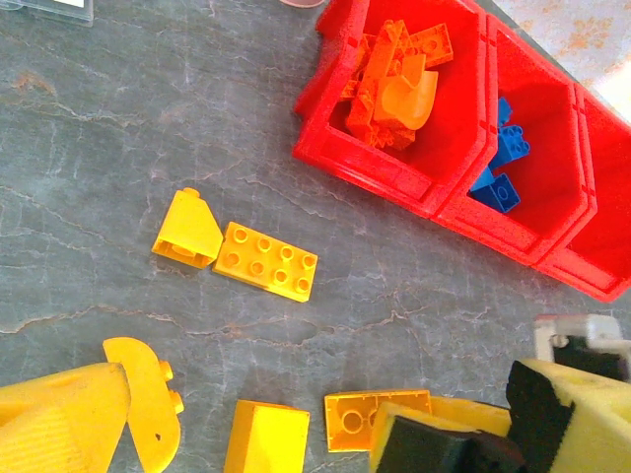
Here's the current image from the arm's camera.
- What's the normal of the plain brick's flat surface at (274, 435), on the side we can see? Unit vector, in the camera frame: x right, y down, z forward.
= [0.47, -0.24, -0.85]
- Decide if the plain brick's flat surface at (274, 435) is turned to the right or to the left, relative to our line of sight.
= right
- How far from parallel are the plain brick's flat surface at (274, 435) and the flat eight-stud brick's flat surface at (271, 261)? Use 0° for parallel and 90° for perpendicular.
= 1 deg
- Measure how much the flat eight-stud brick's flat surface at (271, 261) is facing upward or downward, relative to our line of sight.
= 11 deg up
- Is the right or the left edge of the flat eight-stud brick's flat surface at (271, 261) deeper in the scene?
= right
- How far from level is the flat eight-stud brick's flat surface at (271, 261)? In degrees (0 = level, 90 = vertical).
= 2 deg
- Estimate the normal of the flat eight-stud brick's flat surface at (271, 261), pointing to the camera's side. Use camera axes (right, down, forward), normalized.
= [0.48, -0.24, -0.85]
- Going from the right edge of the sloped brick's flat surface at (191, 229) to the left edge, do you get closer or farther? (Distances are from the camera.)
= closer
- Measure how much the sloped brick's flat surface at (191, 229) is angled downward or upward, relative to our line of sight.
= 15 deg up
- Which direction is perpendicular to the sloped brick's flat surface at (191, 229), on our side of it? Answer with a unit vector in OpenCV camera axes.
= [0.48, -0.24, -0.84]
